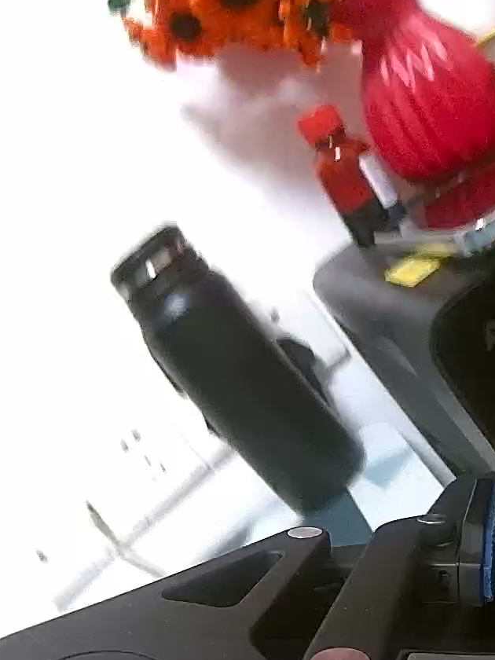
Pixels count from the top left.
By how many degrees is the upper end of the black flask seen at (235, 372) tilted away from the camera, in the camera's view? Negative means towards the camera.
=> -10
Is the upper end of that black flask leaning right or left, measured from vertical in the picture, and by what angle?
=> 40° left
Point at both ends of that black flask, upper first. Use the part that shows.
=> (138, 245) and (342, 492)
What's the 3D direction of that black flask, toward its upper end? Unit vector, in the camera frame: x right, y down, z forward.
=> x=-0.63, y=-0.77, z=-0.12
